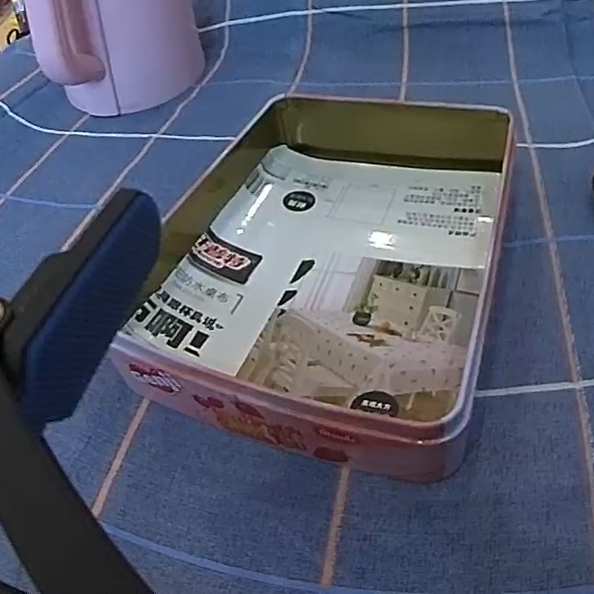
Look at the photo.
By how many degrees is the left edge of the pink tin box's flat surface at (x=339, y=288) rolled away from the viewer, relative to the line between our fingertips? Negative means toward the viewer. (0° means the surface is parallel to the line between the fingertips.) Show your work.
Normal (right, down, forward): x=-0.14, y=-0.65, z=-0.75
Line between the fingertips: x=0.99, y=0.04, z=-0.14
Result: 3
